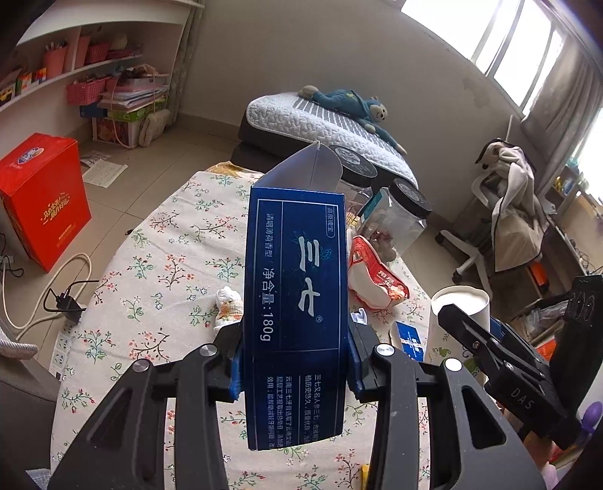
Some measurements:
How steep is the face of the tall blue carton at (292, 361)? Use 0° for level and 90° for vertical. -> 39 deg
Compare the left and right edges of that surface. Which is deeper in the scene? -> Right
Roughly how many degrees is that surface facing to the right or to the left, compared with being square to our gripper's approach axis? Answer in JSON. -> {"direction": "right", "degrees": 10}
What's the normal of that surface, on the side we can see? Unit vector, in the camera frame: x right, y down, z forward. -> x=0.20, y=-0.10, z=-0.97
